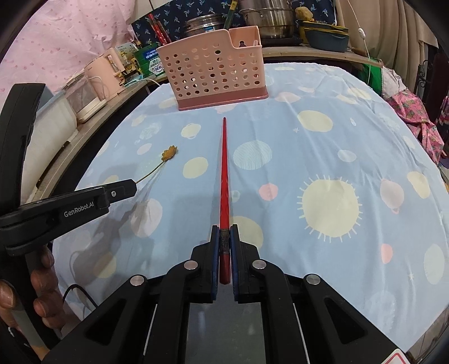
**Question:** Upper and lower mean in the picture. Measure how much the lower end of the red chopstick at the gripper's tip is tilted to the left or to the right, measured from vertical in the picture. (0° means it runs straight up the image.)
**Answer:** 0 deg

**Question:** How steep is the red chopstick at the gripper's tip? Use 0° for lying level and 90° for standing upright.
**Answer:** 9 deg

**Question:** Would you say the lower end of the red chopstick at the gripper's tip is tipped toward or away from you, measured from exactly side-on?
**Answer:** toward me

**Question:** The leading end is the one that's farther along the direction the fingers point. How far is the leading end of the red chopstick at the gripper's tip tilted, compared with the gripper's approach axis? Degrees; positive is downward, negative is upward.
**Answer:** -29

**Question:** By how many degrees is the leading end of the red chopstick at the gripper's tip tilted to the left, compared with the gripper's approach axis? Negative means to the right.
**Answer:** 1

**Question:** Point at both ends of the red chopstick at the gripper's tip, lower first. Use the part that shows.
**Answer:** (225, 284) and (224, 117)

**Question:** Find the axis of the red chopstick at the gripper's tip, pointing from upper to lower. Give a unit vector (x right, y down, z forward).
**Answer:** (0.00, 0.66, -0.75)

